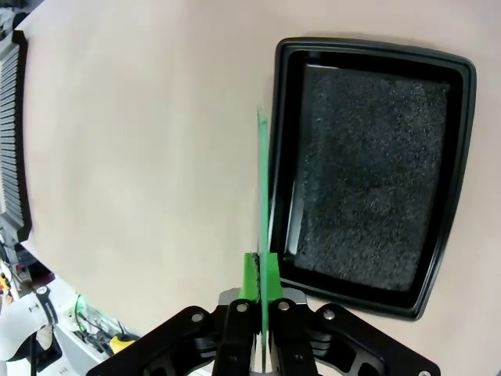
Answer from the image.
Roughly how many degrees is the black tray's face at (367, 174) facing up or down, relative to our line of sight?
Down by 8 deg.
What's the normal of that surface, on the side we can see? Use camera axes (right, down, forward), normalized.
x=-0.43, y=0.19, z=-0.88
